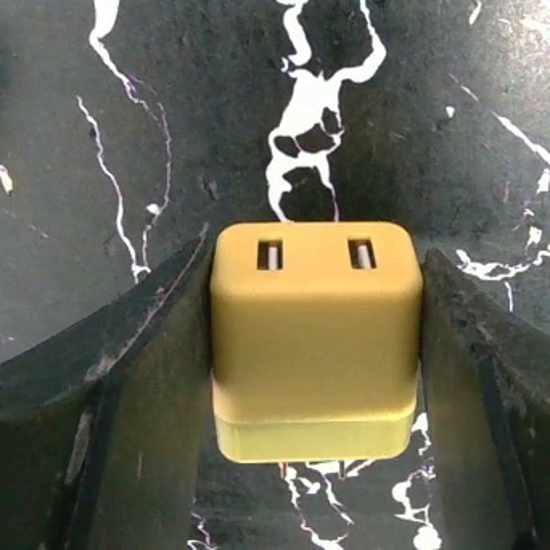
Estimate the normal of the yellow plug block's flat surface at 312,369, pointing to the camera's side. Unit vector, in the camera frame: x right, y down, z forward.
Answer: [-0.05, 0.53, -0.85]
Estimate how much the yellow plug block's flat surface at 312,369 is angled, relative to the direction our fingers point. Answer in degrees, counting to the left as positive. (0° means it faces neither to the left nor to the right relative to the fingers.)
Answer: -1
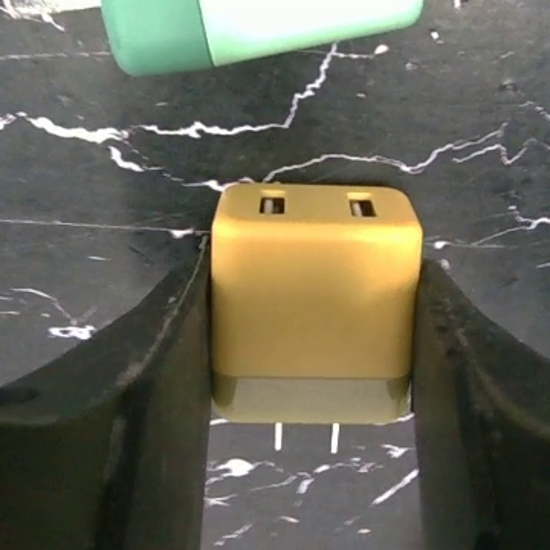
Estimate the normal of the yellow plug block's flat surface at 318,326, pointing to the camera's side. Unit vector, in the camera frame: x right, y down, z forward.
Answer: [-0.01, 0.35, -0.94]
